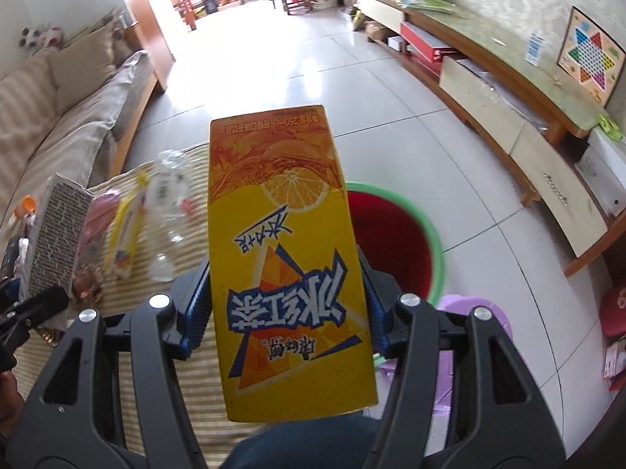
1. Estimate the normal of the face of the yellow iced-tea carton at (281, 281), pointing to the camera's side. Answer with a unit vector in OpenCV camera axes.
x=0.04, y=-0.29, z=-0.96
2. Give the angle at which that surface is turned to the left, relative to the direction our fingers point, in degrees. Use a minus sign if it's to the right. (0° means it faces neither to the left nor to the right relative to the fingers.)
5
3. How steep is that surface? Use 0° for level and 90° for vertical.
14 degrees.
